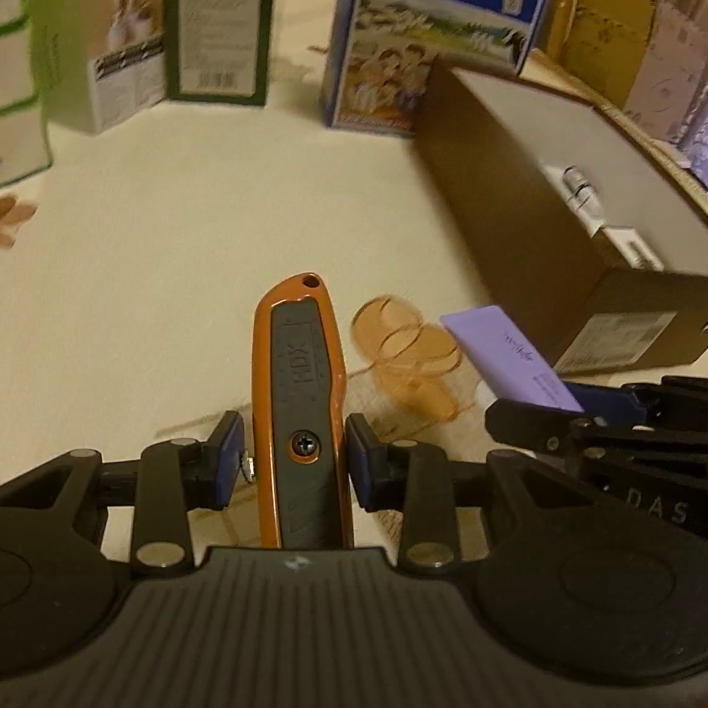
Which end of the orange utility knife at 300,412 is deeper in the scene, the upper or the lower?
Upper

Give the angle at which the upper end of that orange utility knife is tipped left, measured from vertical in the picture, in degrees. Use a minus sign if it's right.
3

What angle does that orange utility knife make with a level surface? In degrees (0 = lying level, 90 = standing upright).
5 deg

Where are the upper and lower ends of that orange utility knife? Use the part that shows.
293,273 and 307,549

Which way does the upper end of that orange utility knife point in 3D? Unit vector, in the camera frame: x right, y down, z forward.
(-0.11, -0.87, 0.48)

